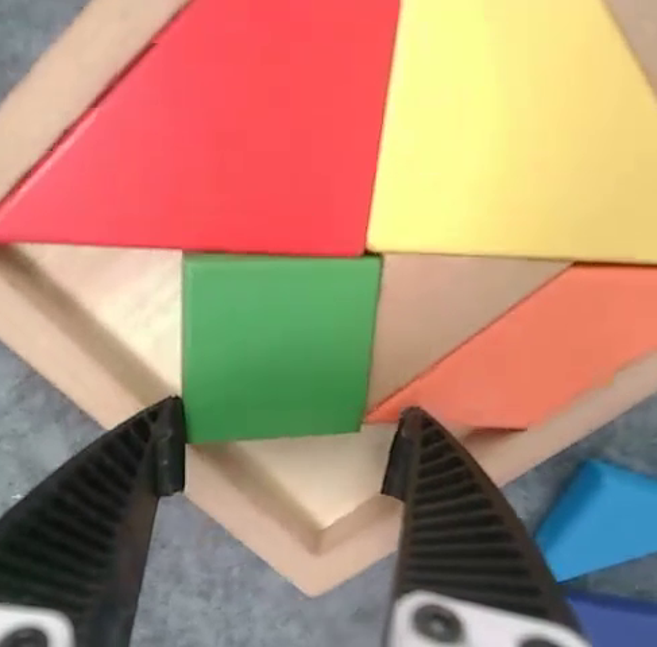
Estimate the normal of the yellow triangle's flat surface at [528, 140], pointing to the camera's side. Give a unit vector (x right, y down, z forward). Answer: (0.14, 0.41, -0.90)
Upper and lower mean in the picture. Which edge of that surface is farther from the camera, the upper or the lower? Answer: lower
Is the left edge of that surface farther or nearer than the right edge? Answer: nearer
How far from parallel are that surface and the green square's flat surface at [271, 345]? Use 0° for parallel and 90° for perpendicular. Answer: 4 degrees
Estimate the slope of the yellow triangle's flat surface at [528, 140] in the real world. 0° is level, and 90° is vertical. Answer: 0 degrees
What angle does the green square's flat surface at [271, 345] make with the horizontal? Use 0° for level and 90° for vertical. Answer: 4 degrees
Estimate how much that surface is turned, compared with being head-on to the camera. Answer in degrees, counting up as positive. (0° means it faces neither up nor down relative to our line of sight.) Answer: -27
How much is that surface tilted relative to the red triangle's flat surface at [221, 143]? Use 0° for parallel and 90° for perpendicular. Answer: 3 degrees
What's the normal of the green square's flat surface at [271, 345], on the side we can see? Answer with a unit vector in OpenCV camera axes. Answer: (0.19, 0.42, -0.89)
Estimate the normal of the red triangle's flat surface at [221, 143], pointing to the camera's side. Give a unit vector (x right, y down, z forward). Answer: (0.15, 0.41, -0.90)
